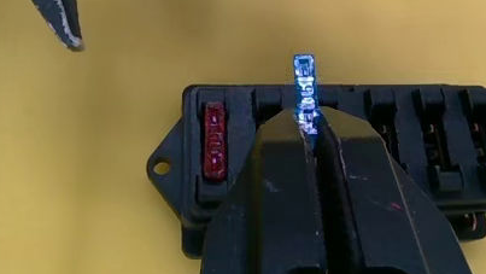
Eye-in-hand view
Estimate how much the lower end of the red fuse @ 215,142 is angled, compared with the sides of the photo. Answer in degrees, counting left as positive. 0
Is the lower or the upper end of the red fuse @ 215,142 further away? Upper.
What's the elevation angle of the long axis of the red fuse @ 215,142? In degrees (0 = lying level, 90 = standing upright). 3 degrees.
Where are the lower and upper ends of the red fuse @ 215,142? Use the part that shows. 215,181 and 215,103
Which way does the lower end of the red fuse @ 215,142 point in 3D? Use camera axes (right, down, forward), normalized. (0.03, 0.94, -0.33)
